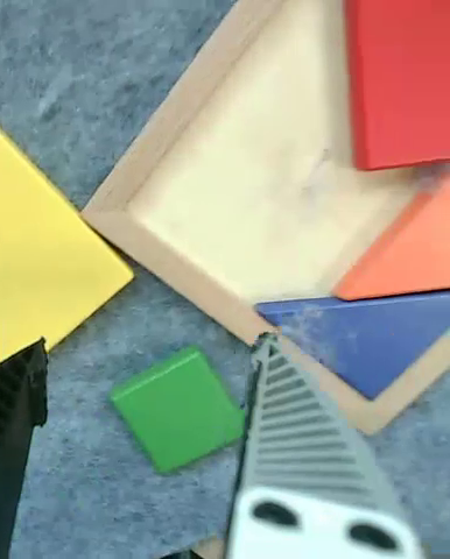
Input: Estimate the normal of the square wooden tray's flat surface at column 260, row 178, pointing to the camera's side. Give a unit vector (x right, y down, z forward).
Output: x=0.16, y=0.25, z=-0.96
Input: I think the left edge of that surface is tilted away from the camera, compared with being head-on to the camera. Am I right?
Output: no
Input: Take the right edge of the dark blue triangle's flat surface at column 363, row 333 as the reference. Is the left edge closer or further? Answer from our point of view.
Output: closer
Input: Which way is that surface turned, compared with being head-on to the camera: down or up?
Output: down
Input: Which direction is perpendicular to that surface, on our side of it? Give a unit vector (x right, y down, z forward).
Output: x=0.14, y=0.22, z=-0.96
